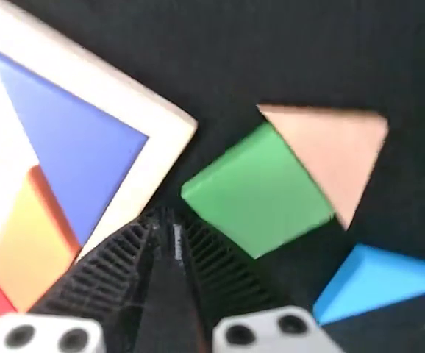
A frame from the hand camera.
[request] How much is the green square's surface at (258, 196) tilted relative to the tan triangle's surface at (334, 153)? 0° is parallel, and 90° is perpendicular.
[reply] 2°
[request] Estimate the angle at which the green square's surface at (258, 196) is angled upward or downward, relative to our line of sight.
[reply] down by 31°
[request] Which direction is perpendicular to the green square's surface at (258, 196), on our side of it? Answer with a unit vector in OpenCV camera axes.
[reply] [0.01, 0.46, -0.89]
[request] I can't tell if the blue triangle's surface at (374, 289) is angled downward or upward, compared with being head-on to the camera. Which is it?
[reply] down
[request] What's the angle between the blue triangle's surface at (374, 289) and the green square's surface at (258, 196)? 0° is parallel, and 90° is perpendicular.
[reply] 3°
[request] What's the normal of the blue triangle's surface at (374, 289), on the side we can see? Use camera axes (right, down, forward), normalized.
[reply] [0.06, 0.47, -0.88]
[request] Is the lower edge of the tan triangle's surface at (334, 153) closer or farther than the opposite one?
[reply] farther
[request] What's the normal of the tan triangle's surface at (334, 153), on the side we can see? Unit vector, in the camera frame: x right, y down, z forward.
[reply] [0.02, 0.44, -0.90]
